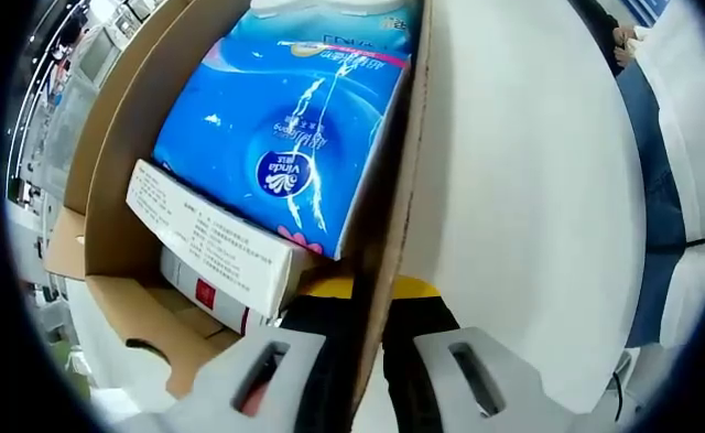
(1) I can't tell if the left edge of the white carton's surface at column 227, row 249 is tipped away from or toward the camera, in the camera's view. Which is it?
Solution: away from the camera
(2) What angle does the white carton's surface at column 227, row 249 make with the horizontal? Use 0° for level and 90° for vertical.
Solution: 1 degree
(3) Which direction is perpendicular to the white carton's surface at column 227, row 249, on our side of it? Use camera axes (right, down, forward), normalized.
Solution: [-0.12, -0.11, -0.99]
